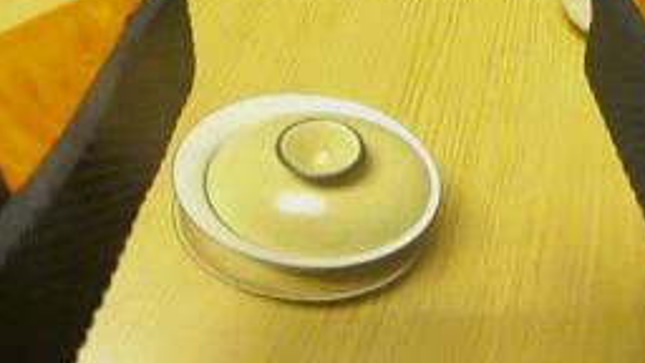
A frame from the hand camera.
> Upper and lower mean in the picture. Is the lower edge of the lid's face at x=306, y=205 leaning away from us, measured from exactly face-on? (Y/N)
N
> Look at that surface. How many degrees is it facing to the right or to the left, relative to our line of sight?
Left by 1°
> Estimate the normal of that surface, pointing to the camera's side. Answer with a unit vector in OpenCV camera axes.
(0.00, -0.35, -0.94)
